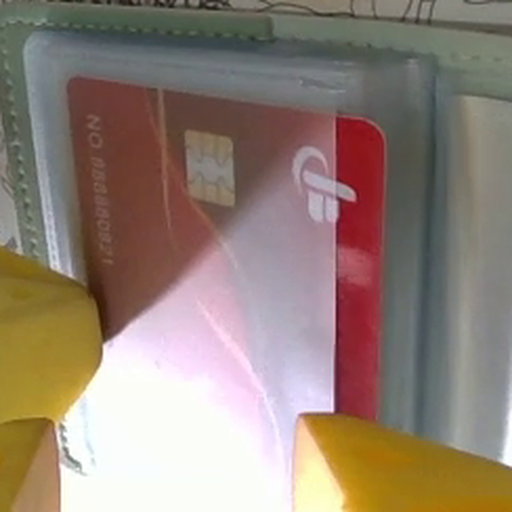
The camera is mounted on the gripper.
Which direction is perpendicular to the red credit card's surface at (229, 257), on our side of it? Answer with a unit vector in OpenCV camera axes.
(-0.52, 0.42, -0.74)
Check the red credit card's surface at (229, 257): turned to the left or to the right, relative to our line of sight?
left
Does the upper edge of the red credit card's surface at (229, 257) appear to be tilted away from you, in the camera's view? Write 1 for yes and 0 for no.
0
